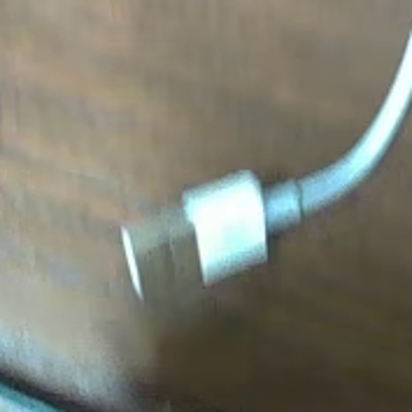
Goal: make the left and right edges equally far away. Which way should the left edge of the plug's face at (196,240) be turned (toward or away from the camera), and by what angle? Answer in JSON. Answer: {"turn": "toward", "degrees": 2}
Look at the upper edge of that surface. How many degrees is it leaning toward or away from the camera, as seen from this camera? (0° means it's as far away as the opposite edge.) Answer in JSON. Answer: {"direction": "away", "degrees": 7}
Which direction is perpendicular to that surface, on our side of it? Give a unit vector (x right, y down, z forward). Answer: x=-0.03, y=-0.16, z=-0.99
